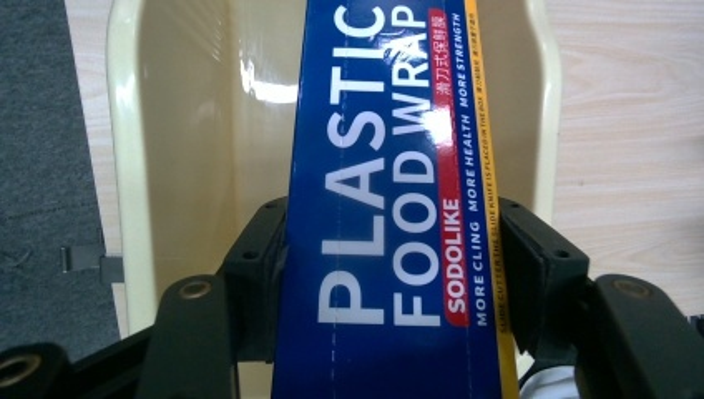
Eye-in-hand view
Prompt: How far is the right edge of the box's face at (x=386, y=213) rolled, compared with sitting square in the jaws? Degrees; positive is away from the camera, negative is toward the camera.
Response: 1

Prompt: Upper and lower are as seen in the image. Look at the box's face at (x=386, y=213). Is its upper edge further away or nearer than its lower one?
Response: further away

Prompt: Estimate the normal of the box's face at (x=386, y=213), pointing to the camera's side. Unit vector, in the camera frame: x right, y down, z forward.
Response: x=0.01, y=-0.33, z=-0.94

